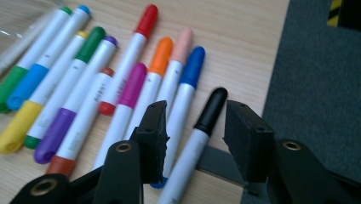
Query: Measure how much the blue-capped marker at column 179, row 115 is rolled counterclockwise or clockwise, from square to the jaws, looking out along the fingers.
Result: Clockwise by 17 degrees.
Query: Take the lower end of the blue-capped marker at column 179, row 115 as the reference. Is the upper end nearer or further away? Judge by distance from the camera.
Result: Further away.
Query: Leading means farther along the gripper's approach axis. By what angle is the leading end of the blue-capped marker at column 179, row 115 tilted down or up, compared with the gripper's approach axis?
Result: Up by 53 degrees.
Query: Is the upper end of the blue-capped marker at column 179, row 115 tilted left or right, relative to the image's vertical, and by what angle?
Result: Right by 14 degrees.
